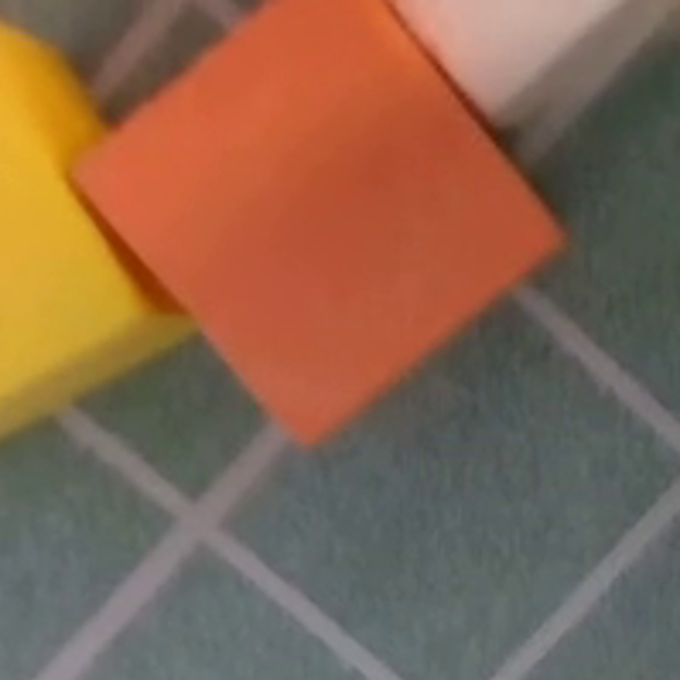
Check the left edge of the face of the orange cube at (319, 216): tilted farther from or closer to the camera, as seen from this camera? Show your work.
Normal (right, down, forward): x=-0.15, y=0.00, z=-0.99
Result: Farther.

